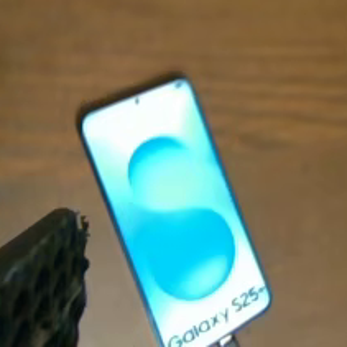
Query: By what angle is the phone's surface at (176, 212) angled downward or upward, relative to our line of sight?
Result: down by 5°
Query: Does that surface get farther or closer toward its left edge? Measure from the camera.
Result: closer
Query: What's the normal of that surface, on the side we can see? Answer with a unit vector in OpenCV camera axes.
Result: [0.33, 0.02, -0.94]
